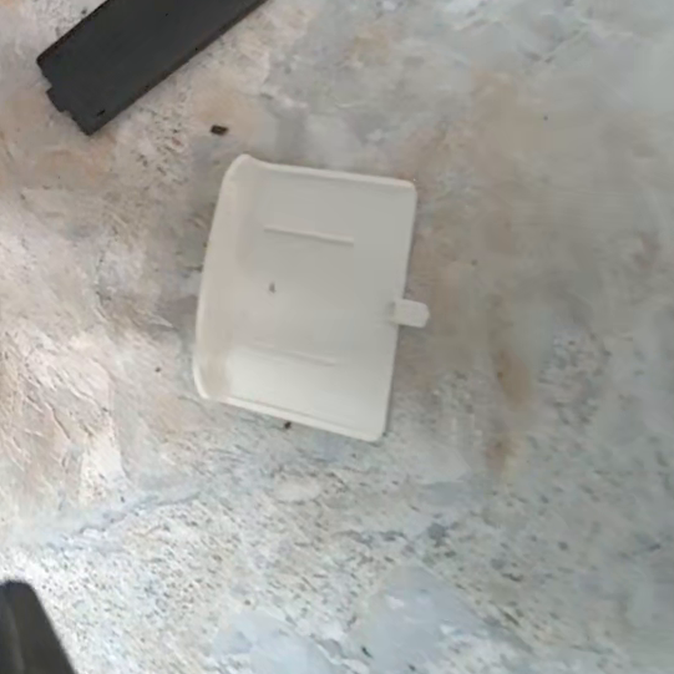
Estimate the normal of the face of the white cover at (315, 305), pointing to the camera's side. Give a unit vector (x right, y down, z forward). (0.02, -0.04, -1.00)
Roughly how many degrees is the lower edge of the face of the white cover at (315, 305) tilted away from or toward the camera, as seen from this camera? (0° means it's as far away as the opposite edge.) toward by 4 degrees
